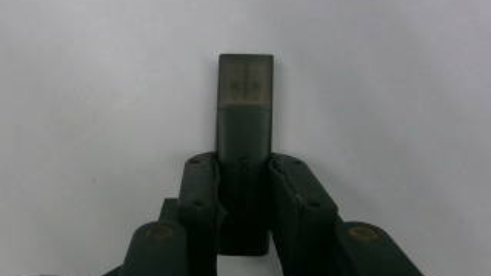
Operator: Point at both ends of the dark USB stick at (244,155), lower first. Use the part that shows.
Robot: (245,255) and (242,54)
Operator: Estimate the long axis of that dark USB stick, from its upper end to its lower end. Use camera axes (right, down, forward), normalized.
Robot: x=0.01, y=1.00, z=0.04
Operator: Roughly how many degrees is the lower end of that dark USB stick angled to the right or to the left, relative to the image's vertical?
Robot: To the right by 1°
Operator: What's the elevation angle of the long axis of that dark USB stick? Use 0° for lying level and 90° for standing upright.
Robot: 2°
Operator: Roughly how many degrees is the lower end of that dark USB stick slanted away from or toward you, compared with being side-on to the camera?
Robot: Away from me by 5°
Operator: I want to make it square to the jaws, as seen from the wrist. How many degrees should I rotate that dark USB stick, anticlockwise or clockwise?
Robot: Turn it clockwise by 2°
